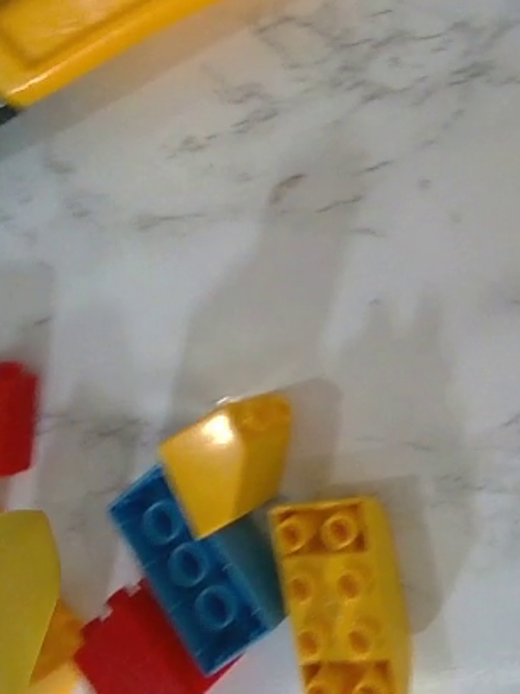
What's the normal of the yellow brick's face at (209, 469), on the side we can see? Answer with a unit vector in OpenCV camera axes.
x=-0.47, y=0.08, z=-0.88
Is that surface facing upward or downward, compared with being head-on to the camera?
down
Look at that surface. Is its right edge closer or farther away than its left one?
closer
